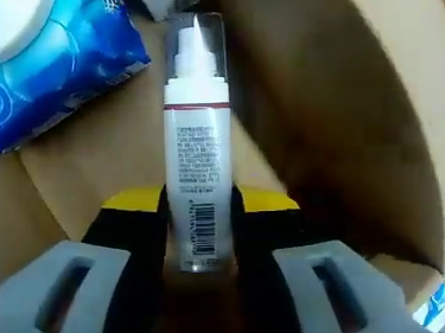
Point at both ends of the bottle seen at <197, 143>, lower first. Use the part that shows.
<206, 271> and <188, 13>
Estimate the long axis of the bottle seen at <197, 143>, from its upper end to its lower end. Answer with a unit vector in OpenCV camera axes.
x=0.07, y=0.98, z=0.18
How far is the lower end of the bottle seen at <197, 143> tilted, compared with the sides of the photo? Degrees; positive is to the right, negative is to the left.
4
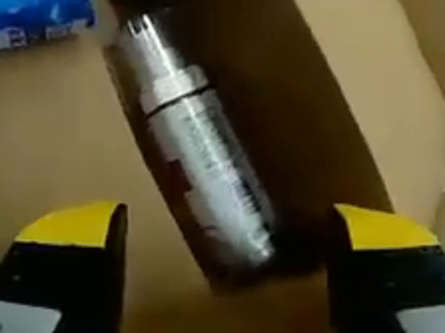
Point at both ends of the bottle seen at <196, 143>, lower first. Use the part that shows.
<261, 267> and <136, 16>
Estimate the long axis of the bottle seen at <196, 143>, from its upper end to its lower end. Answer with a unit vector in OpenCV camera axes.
x=0.44, y=0.89, z=0.06
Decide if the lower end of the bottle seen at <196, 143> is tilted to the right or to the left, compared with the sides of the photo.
Right
